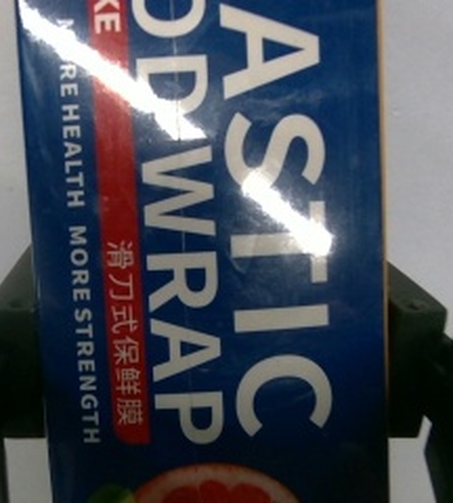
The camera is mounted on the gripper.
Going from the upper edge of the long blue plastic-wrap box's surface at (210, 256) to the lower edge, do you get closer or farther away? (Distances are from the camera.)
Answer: farther away
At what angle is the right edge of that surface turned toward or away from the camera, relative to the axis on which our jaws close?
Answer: 0 degrees
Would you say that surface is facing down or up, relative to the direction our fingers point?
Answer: up
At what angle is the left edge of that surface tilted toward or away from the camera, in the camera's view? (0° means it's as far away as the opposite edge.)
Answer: toward the camera by 5 degrees
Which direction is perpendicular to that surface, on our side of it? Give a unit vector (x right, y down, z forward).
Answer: [0.13, 0.13, -0.98]
